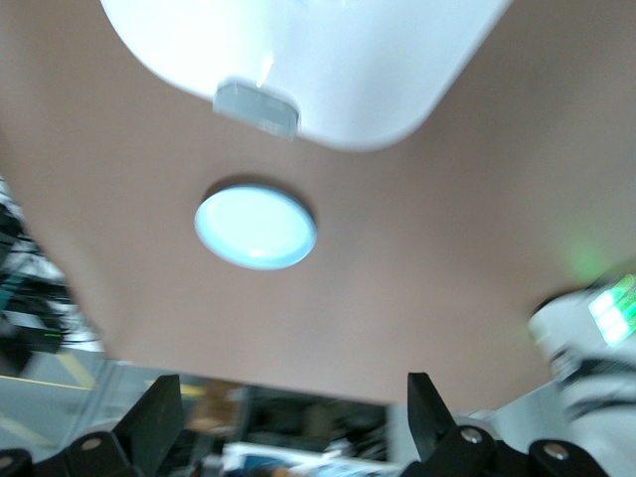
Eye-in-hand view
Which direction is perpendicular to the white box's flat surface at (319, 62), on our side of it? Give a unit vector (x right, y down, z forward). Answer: x=-0.08, y=0.76, z=-0.65
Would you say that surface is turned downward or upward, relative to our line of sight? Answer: downward
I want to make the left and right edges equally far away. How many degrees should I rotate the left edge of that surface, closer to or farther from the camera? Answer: turn it 5° closer to the camera
